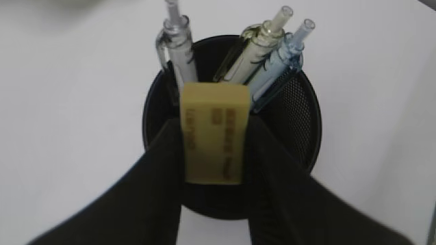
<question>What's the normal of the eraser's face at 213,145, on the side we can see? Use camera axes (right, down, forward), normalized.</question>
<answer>(-0.06, 0.54, -0.84)</answer>
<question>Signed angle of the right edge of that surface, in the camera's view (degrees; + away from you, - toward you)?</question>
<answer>-5</answer>
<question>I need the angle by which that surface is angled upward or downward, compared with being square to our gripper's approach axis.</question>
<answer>0 degrees</answer>
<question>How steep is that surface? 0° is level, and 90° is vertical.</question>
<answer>39 degrees</answer>
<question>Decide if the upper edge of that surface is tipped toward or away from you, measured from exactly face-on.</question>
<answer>Toward</answer>
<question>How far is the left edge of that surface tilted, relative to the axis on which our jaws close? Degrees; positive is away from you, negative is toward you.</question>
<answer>5</answer>
